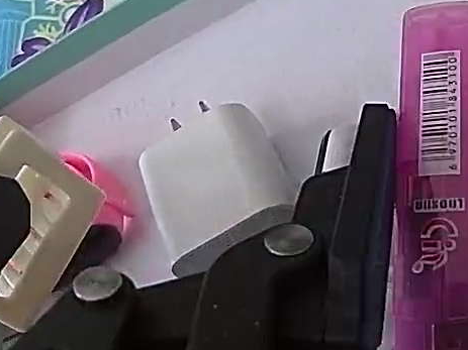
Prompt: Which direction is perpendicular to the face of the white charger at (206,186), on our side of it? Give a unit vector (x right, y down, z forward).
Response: x=-0.47, y=-0.40, z=-0.79

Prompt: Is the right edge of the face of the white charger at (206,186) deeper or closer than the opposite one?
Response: Closer.

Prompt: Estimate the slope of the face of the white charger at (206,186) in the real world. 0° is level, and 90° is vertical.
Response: 1 degree.

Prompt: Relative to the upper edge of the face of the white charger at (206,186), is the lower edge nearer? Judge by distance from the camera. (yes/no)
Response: Yes.

